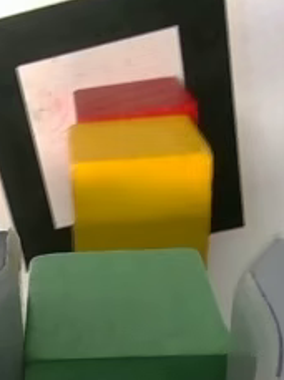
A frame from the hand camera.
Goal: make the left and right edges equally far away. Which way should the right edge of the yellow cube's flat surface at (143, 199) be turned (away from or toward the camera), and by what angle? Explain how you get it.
Normal (right, down, forward): x=0.09, y=0.32, z=-0.94
Result: turn it 5 degrees toward the camera

